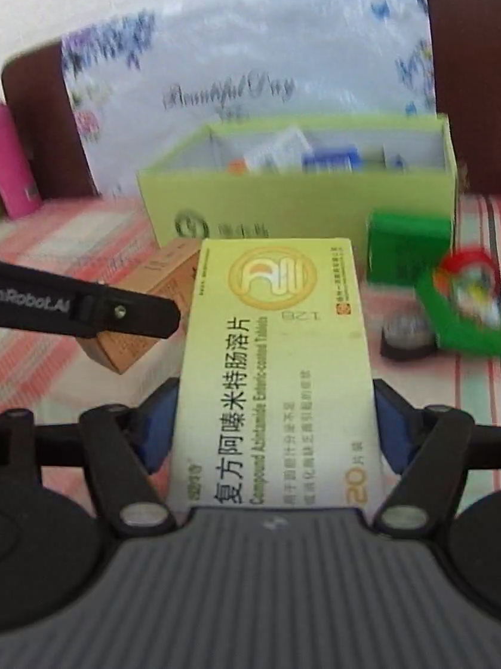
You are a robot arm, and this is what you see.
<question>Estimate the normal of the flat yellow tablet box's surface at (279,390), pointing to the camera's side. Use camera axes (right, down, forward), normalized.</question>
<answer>(-0.06, -0.57, -0.82)</answer>
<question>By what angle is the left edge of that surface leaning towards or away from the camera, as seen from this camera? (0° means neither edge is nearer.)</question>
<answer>0°</answer>
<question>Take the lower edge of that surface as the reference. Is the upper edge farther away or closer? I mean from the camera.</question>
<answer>farther away</answer>
